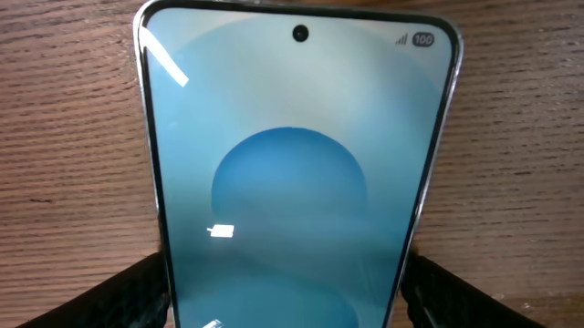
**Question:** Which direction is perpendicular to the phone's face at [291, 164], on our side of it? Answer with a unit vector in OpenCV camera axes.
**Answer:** (0.01, 0.34, -0.94)

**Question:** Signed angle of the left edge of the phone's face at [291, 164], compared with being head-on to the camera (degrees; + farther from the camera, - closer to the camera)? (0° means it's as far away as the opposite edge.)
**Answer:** 0

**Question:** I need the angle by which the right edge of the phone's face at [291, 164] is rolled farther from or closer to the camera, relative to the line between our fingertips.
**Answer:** Farther from the camera by 1 degree

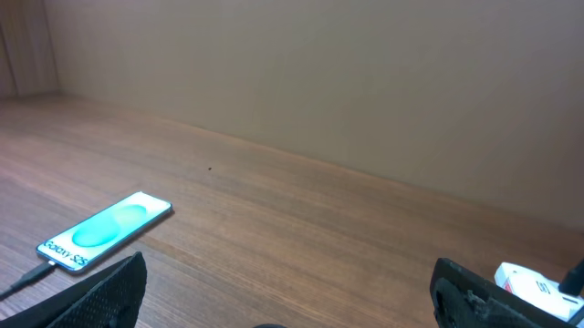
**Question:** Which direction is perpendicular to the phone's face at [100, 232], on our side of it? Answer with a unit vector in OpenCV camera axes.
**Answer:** (0.12, -0.90, -0.42)

